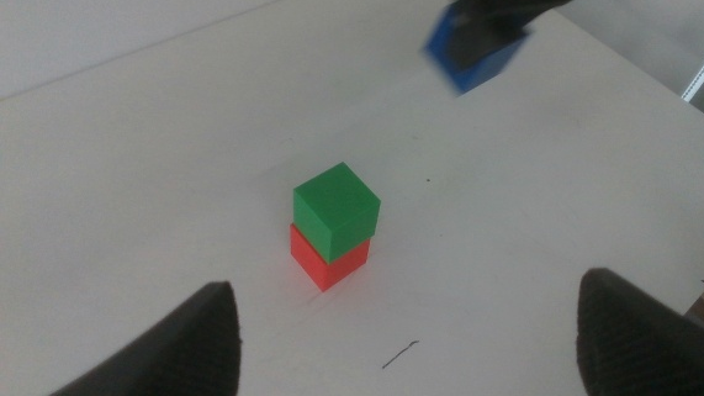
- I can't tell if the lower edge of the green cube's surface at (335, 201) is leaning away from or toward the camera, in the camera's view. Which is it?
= toward the camera
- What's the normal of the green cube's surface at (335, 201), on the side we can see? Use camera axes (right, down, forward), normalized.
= [0.09, -0.56, -0.82]
